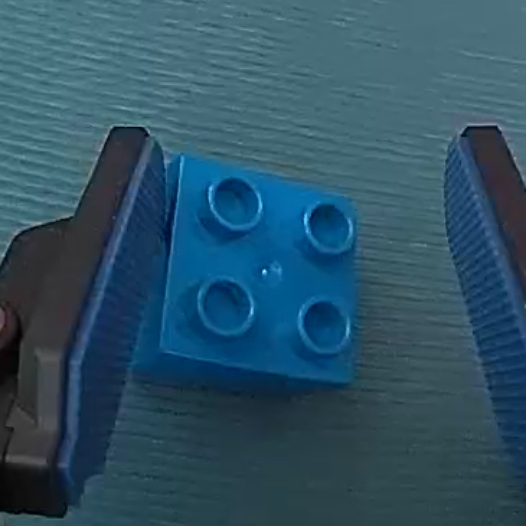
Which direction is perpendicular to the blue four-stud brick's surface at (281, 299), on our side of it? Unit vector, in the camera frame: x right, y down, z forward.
(0.34, -0.12, -0.93)
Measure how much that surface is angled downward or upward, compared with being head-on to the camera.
Upward by 5°.
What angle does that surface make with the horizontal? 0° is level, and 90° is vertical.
12°.
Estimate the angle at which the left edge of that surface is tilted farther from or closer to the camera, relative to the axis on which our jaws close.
Closer to the camera by 21°.
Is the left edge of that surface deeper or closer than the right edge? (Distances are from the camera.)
Closer.
